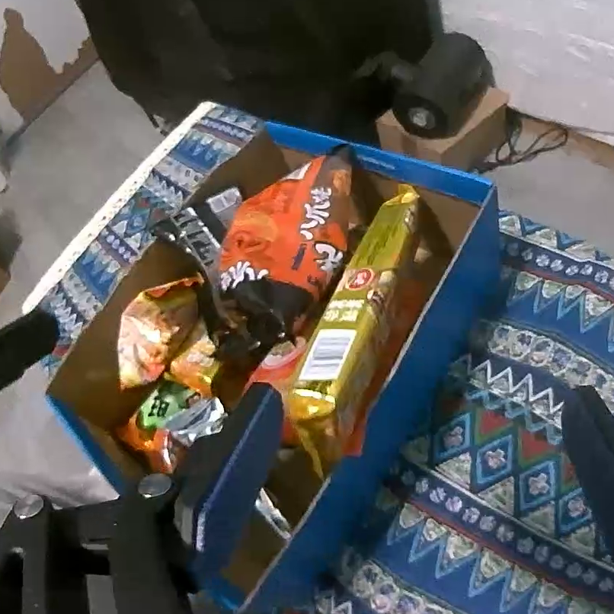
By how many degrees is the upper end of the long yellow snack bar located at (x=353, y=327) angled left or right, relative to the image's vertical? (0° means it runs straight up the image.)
21° right.
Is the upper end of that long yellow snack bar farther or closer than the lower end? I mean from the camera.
Farther.
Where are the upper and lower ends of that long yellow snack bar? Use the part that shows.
(x=409, y=186) and (x=301, y=468)
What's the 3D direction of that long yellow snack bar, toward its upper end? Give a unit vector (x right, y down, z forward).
(0.34, -0.67, 0.66)
